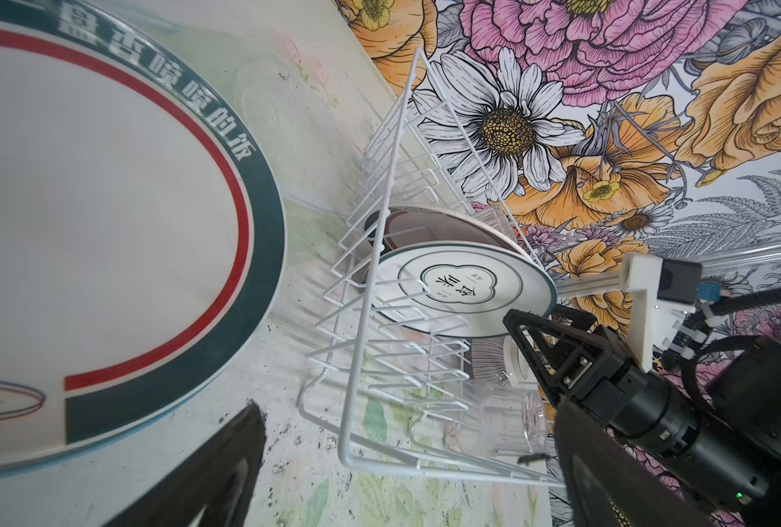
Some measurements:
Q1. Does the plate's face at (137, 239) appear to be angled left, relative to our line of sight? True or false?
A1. false

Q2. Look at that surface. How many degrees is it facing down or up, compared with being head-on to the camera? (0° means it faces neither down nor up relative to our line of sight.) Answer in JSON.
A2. {"direction": "up", "degrees": 16}

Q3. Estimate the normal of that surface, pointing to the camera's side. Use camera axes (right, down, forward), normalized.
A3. x=0.74, y=-0.23, z=-0.63

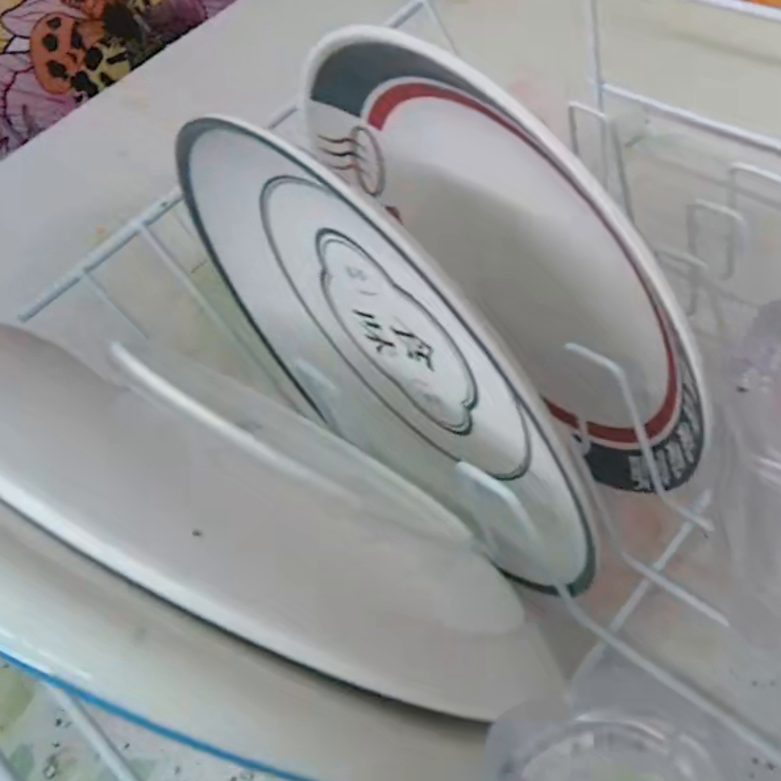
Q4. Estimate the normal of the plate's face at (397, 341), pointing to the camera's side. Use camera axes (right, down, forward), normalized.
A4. x=-0.71, y=0.64, z=-0.29

